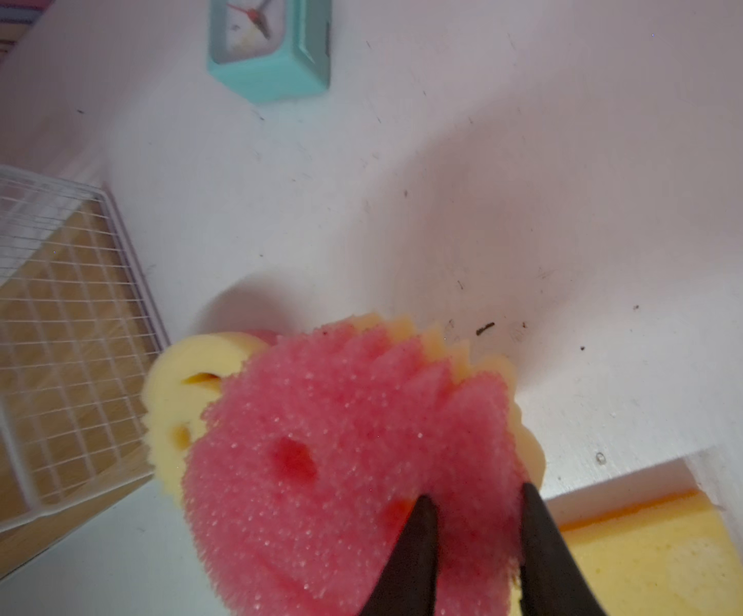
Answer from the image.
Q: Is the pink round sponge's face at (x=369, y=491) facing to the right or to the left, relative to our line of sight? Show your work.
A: Normal (right, down, forward): (-0.55, 0.10, -0.83)
Result: left
